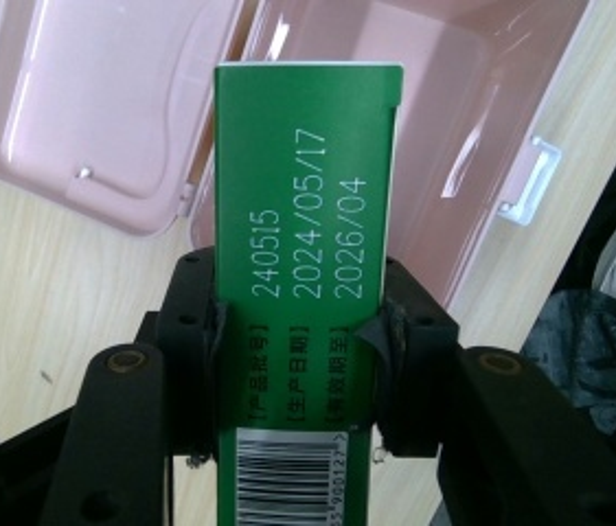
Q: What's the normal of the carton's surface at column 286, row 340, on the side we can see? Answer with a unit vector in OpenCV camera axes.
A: [0.08, 0.18, -0.98]
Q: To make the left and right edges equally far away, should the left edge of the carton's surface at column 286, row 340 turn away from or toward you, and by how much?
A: Turn it 2° away from me.
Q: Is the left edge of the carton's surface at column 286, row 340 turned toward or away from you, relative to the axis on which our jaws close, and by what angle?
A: 3° away.
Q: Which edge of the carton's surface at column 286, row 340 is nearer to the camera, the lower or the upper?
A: Upper.
